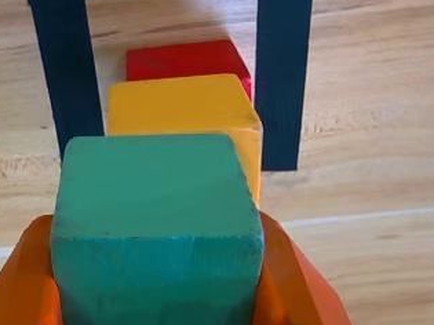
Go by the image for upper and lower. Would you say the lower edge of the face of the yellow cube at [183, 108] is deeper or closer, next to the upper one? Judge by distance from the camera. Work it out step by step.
Normal (right, down, forward): x=-0.03, y=-0.85, z=-0.53
Result: closer
